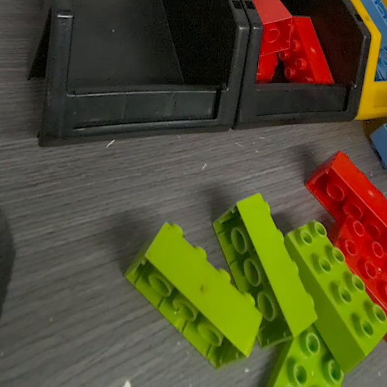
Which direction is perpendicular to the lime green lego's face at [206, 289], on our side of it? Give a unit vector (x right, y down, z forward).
[0.41, -0.35, -0.84]
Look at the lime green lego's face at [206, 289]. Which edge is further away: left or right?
right
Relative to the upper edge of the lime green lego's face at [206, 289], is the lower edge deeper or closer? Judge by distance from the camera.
closer
